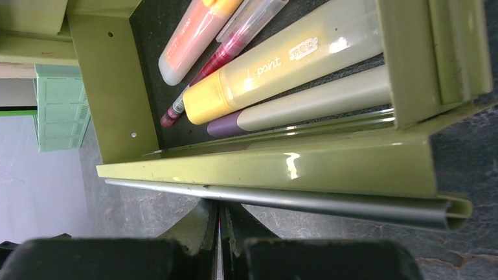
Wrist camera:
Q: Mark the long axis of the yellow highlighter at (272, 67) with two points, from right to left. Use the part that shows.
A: (379, 14) and (184, 110)
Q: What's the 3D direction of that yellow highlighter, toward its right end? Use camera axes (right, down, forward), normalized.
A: (0.67, -0.16, -0.72)
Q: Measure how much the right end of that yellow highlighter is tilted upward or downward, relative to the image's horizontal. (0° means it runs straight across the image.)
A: 26 degrees up
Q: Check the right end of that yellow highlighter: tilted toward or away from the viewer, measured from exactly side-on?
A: toward
